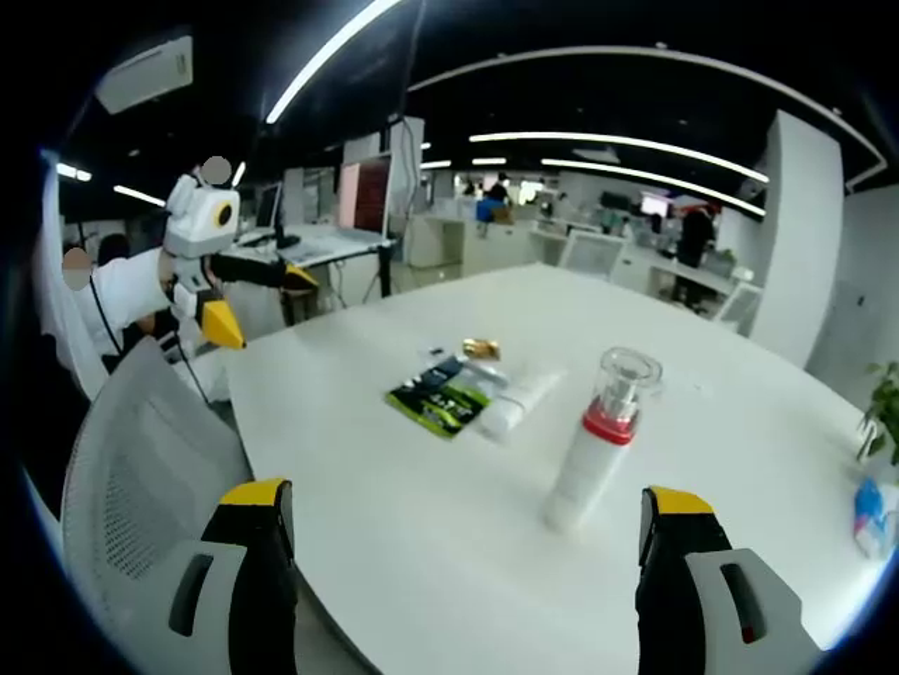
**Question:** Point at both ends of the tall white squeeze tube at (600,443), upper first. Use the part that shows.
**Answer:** (634,351) and (555,530)

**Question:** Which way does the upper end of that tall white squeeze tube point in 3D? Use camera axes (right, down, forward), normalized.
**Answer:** [0.08, -0.93, -0.35]

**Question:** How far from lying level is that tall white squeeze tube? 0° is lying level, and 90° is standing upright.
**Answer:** 83°

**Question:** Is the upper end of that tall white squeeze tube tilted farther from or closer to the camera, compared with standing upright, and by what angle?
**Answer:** farther by 7°

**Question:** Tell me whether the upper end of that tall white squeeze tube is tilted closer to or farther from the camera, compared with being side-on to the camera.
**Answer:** closer

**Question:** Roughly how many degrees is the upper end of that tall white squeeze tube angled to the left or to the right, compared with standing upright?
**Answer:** left by 2°

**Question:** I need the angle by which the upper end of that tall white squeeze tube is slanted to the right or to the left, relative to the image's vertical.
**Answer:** right by 24°

